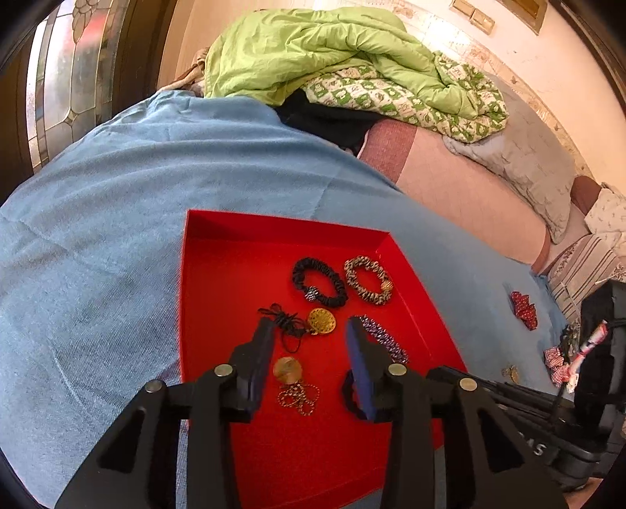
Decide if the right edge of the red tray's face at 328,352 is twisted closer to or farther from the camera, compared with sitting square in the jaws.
farther
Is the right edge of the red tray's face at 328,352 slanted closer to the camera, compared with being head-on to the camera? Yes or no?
no
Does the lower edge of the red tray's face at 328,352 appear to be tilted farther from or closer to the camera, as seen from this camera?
closer
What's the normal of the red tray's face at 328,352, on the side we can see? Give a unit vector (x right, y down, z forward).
[0.37, -0.66, -0.66]
